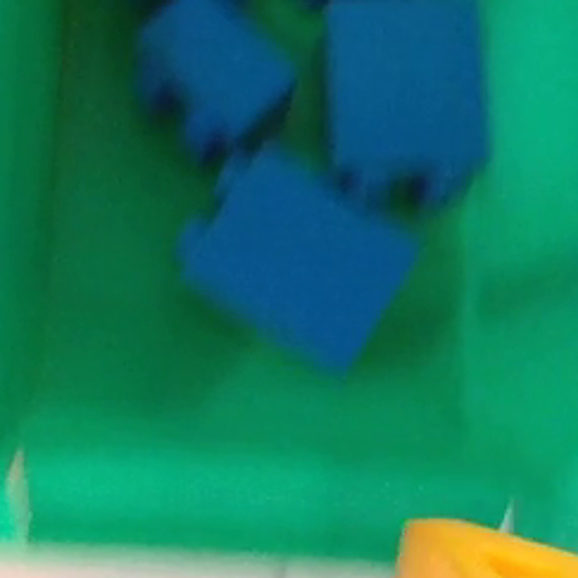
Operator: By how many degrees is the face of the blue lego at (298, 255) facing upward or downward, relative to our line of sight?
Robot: 8 degrees upward
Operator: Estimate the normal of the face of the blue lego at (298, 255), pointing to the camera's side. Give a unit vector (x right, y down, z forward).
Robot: [0.10, -0.10, -0.99]
